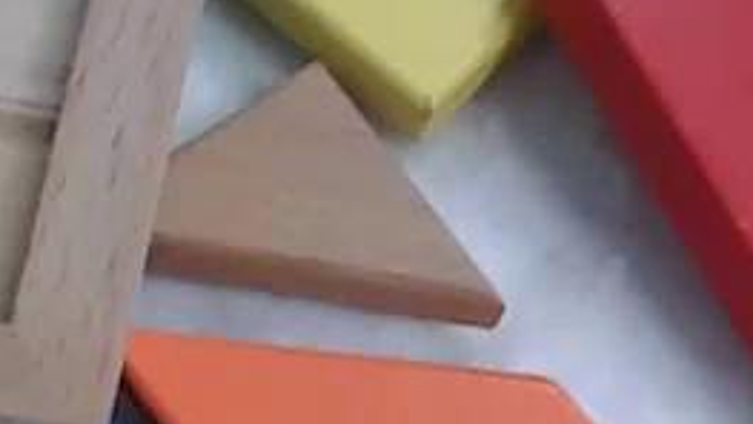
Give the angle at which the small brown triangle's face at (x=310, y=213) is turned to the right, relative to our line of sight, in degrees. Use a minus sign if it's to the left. 5
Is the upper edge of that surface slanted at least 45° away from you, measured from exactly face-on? No
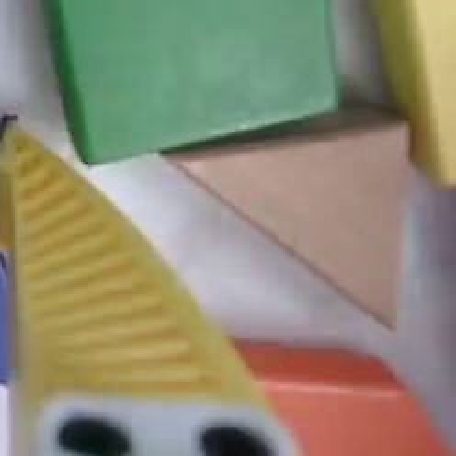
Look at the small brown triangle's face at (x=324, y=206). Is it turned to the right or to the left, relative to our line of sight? To the right
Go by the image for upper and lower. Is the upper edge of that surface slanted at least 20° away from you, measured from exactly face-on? No
